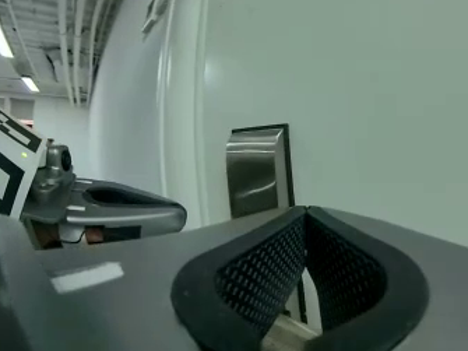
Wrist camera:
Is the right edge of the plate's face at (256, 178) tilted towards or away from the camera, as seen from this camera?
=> Towards
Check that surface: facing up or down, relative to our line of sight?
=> Down
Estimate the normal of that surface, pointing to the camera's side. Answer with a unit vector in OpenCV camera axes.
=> (-0.82, 0.11, -0.57)
